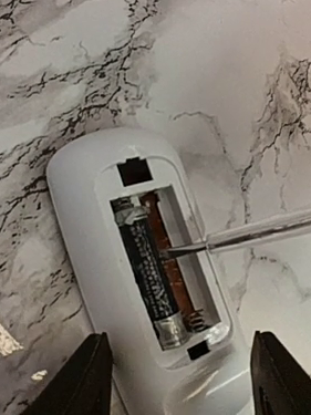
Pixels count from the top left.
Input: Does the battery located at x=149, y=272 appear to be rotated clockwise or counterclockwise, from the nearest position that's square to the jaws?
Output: counterclockwise
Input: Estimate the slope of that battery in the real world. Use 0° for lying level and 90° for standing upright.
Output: 0°
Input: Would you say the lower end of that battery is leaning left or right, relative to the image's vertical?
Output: right
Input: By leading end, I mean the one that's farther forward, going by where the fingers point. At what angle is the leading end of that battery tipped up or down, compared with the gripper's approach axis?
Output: up by 53°
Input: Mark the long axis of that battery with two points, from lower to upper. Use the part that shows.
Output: x=177, y=346 and x=123, y=197
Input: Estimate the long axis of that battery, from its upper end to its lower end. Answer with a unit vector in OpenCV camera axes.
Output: (0.33, 0.94, -0.11)
